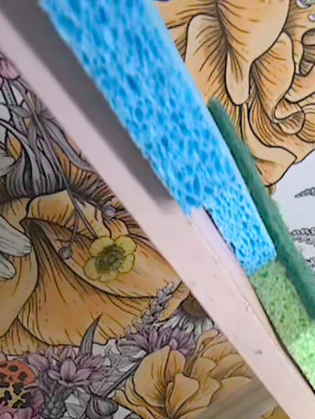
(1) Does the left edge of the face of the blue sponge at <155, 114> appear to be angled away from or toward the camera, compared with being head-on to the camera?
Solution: Toward
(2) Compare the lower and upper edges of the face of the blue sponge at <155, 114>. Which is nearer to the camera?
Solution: Upper
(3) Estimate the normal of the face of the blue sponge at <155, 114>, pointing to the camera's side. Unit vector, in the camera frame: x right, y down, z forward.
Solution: x=0.36, y=0.55, z=-0.75
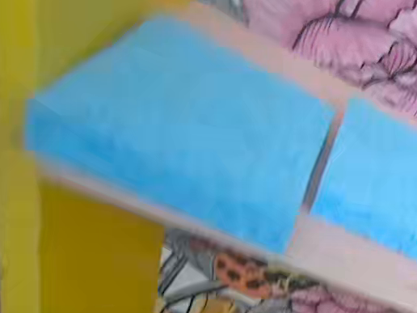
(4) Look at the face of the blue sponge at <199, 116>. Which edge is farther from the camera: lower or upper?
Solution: Upper
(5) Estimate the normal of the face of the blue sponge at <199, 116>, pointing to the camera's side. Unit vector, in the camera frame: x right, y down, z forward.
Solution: x=0.24, y=-0.86, z=-0.46
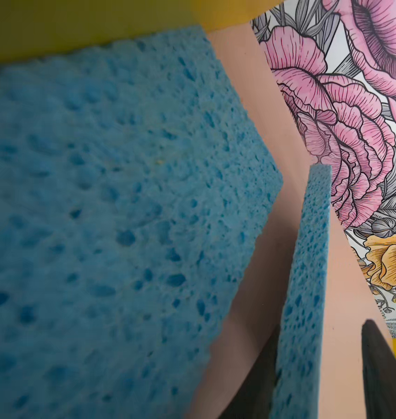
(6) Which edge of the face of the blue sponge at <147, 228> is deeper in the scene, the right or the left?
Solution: Right
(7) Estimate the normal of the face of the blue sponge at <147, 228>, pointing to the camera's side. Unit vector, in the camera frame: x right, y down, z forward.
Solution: x=0.66, y=-0.19, z=-0.73
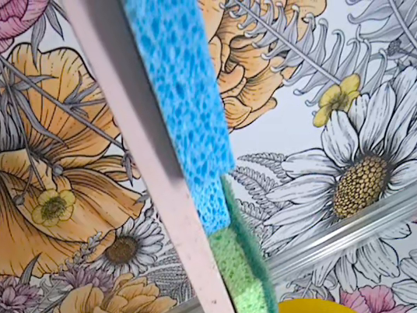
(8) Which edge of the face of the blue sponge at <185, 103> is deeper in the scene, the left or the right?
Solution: Right
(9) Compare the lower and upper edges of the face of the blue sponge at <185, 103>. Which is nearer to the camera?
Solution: Upper
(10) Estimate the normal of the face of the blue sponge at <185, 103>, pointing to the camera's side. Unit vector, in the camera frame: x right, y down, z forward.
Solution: x=0.40, y=0.62, z=-0.68
